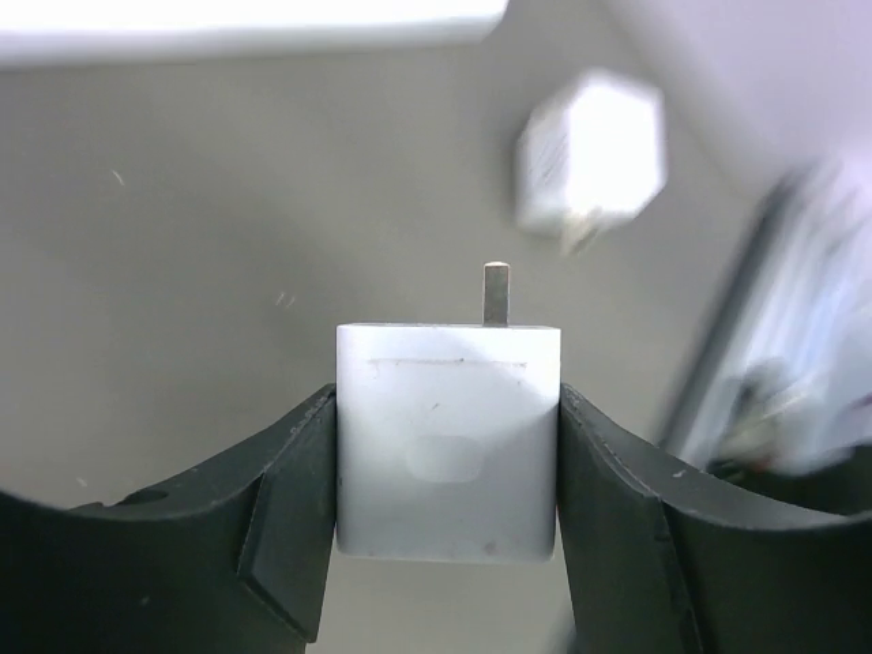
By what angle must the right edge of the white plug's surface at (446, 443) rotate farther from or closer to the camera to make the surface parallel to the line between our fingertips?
0°.

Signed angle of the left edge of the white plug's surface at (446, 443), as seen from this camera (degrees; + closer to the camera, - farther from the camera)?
-1

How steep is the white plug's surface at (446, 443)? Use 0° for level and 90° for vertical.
31°.

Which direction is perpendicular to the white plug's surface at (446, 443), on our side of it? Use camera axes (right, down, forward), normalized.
[-0.03, 0.02, -1.00]

